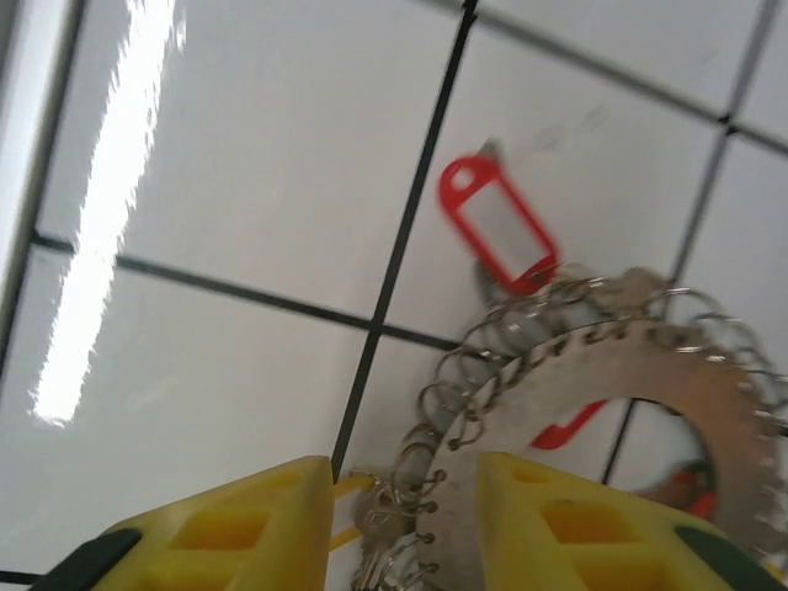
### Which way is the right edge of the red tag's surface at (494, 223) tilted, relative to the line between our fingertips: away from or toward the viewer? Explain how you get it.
Normal (right, down, forward): [0.19, 0.14, -0.97]
Line between the fingertips: [1.00, -0.02, -0.01]
Result: Away from the viewer.

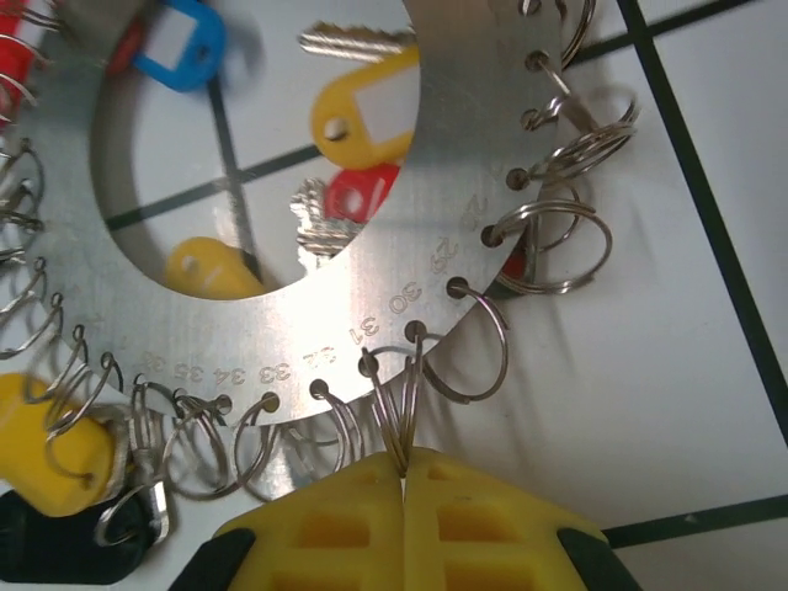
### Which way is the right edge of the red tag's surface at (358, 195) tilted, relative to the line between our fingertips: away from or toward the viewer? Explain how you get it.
Normal (right, down, forward): [-0.34, -0.03, -0.94]
Line between the fingertips: [1.00, -0.02, -0.01]
Result: Toward the viewer.

